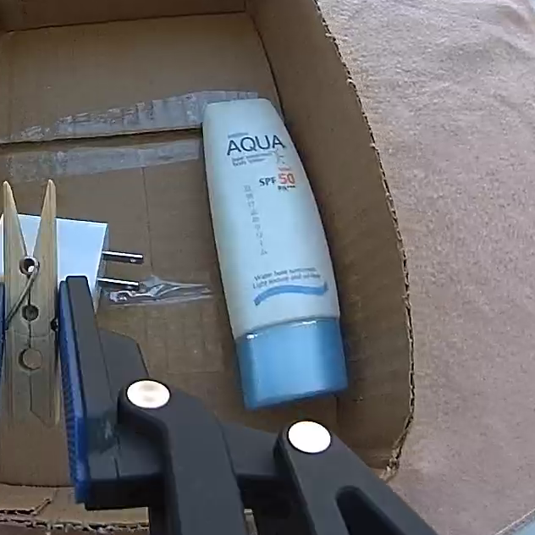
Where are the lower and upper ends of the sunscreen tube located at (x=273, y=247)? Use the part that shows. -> (x=296, y=401) and (x=236, y=95)
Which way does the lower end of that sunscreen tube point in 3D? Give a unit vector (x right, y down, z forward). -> [0.19, 0.93, -0.33]
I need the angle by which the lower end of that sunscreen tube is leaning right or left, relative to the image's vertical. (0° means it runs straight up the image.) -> Right by 11 degrees.
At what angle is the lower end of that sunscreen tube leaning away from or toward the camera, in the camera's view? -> Toward by 23 degrees.
